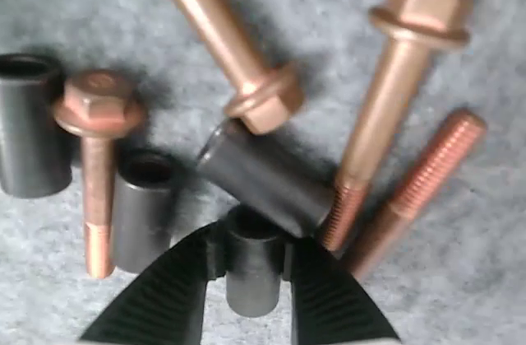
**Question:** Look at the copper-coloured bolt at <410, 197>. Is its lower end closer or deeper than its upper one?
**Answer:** Deeper

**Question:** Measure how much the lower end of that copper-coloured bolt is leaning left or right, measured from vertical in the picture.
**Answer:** Left by 37°

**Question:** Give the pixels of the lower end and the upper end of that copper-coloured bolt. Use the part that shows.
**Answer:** <352, 275> and <474, 113>

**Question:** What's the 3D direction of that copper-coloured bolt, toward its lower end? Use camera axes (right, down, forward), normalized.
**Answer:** [-0.38, 0.78, 0.49]

